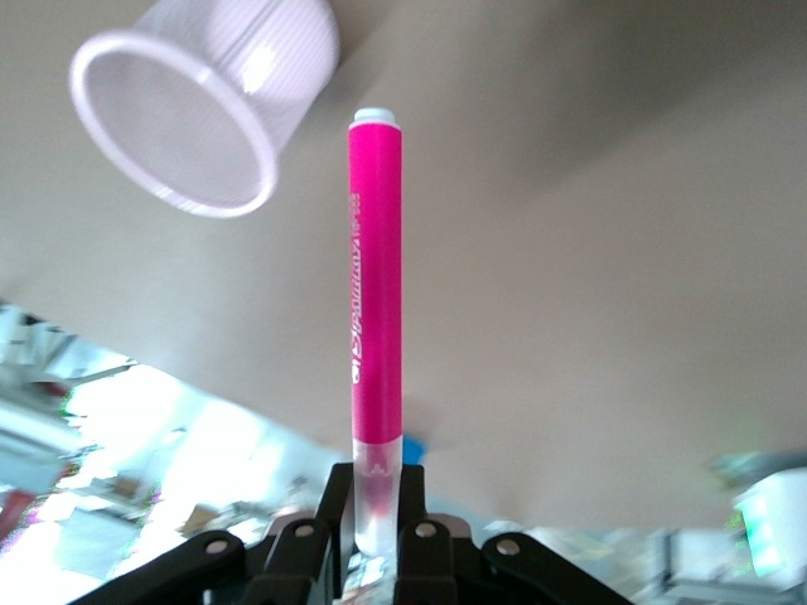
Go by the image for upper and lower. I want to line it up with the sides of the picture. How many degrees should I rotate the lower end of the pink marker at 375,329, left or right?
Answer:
Turn it 1° left.
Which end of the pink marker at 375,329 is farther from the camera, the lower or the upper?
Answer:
The lower end.
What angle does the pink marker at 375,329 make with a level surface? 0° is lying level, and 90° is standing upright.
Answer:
42°.
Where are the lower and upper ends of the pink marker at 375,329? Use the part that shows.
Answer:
378,558 and 373,108
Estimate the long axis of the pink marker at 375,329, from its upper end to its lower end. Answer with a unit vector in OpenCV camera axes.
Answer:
[0.00, 0.98, 0.20]
